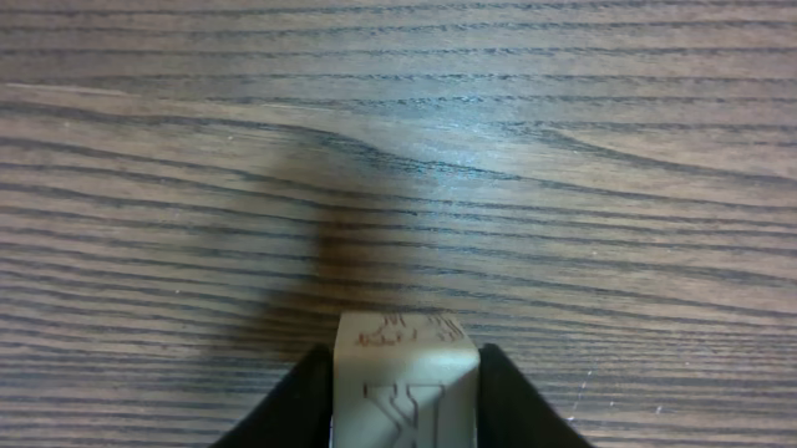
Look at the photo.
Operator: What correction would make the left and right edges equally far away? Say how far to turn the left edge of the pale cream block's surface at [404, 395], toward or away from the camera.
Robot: turn it away from the camera by 4°
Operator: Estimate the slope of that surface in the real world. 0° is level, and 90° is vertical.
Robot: 3°
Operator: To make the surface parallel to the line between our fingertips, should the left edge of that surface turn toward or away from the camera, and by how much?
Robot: turn it away from the camera by 3°
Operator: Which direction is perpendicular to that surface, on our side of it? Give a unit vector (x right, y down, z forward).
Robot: (0.05, -0.01, -1.00)
